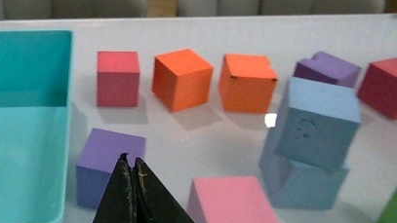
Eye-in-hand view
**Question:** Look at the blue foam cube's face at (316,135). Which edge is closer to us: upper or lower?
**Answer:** The upper edge.

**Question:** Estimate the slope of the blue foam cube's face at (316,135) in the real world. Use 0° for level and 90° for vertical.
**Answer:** 89°.

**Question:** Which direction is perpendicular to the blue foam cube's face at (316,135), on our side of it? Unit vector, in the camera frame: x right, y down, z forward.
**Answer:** (-0.23, 0.52, -0.82)

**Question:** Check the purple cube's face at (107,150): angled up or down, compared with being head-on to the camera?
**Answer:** Up.

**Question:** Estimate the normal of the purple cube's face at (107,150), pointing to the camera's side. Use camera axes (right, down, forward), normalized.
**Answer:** (0.20, -0.81, -0.56)

